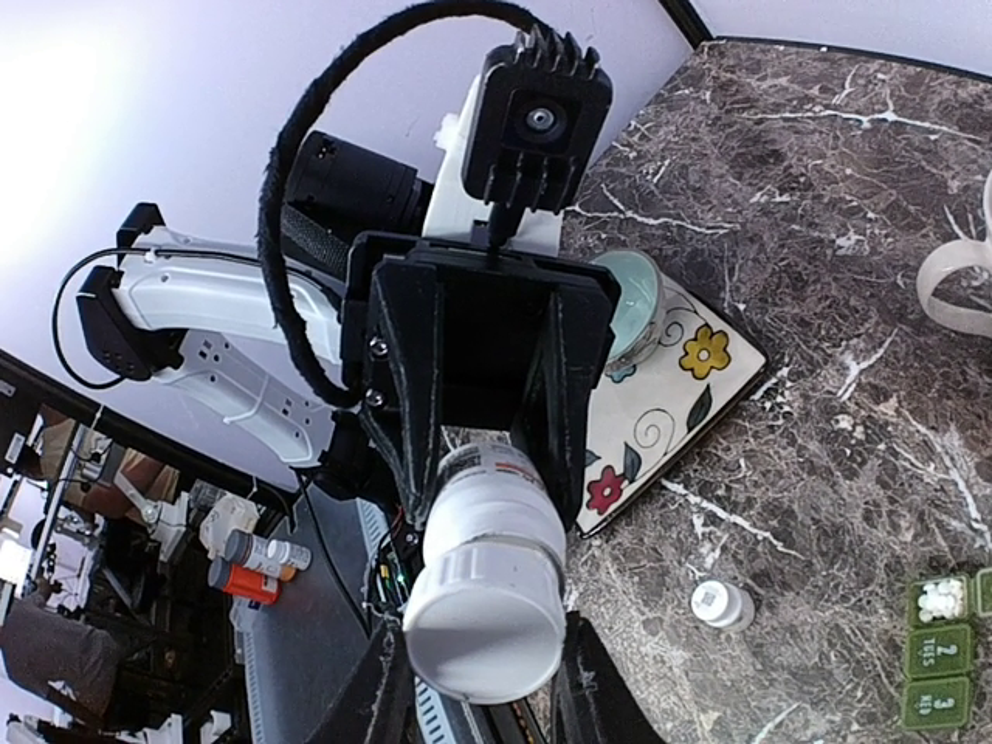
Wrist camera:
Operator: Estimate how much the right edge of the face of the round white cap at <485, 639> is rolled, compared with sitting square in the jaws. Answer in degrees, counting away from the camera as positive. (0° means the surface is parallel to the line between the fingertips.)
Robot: 0
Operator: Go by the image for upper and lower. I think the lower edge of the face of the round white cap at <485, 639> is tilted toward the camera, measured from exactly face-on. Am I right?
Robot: nope
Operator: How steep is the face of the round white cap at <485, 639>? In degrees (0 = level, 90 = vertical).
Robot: 59°
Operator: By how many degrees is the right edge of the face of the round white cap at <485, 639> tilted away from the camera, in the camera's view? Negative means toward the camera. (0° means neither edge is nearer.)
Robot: 0
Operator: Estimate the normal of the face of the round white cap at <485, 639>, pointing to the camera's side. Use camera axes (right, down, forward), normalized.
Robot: x=0.02, y=0.14, z=-0.99
